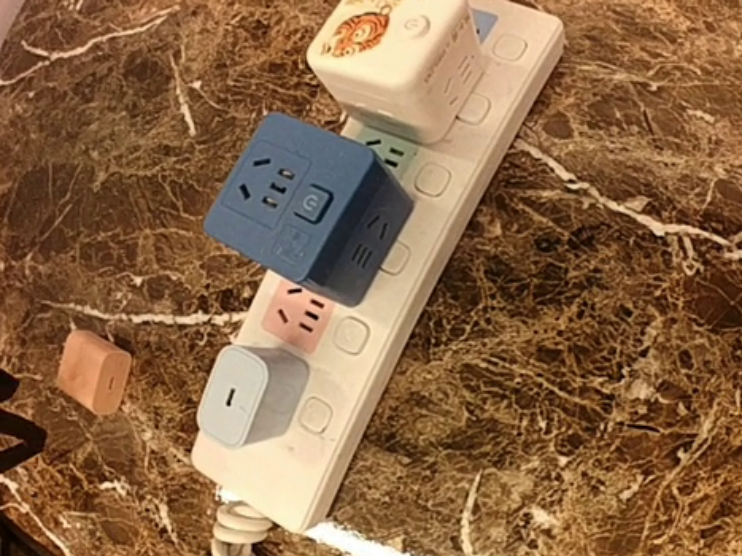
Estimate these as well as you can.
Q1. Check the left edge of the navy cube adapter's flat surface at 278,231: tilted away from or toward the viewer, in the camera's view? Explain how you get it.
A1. Normal (right, down, forward): (-0.33, -0.21, -0.92)
Result: Away.

